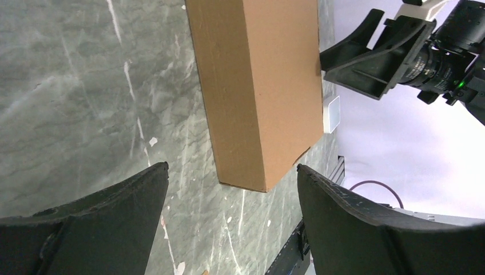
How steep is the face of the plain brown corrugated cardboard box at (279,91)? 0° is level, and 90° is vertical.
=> 1°
